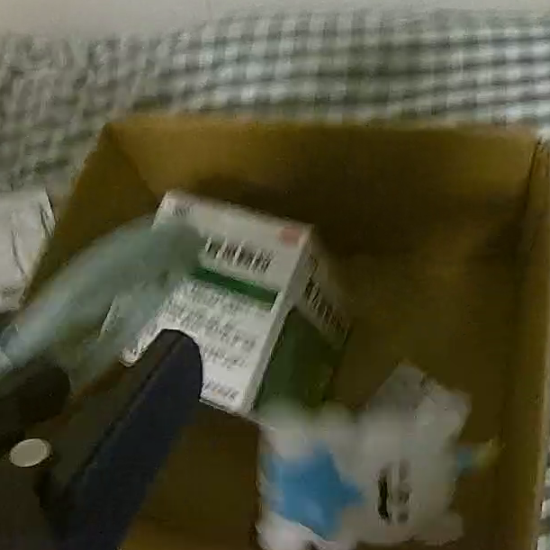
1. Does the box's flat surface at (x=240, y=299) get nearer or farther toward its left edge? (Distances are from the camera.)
Farther.
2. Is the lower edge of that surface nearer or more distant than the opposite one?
Nearer.
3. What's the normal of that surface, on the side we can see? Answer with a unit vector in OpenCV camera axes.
x=-0.30, y=-0.40, z=-0.87
